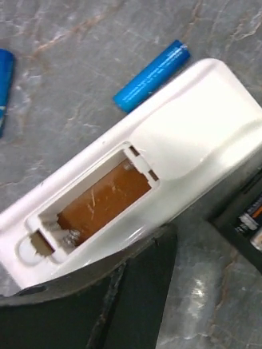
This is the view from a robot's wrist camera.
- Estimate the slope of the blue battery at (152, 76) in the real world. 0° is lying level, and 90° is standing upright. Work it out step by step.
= Ends: right (185, 45); left (119, 108)
Axis, left to right (right, down, forward): [0.67, -0.74, 0.00]
Up: [-0.36, -0.10, -0.93]
Result: 10°
